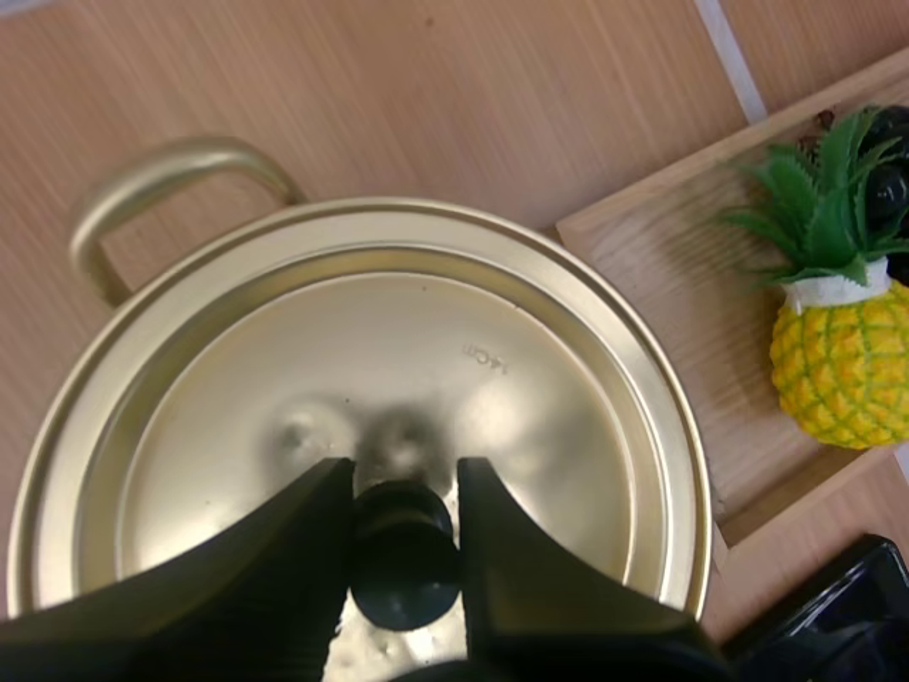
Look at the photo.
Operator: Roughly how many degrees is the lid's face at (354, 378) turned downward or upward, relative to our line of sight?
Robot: Down by 5°
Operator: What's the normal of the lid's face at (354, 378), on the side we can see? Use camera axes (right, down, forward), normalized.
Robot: (0.17, 0.02, -0.99)
